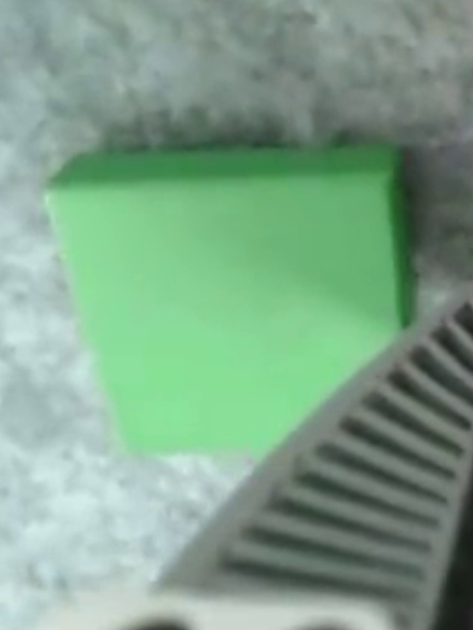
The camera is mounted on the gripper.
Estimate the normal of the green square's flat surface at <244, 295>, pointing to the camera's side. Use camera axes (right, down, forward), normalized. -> [-0.22, 0.56, -0.79]
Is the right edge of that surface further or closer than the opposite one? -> closer
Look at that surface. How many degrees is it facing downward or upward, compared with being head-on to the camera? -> down by 34°
